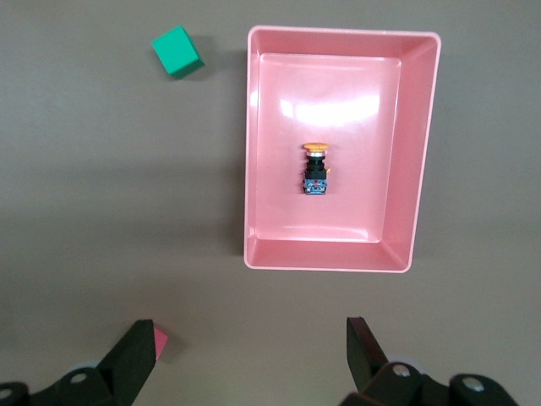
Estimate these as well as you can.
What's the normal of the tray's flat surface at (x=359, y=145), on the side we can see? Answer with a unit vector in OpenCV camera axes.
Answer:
[-0.02, 0.23, -0.97]
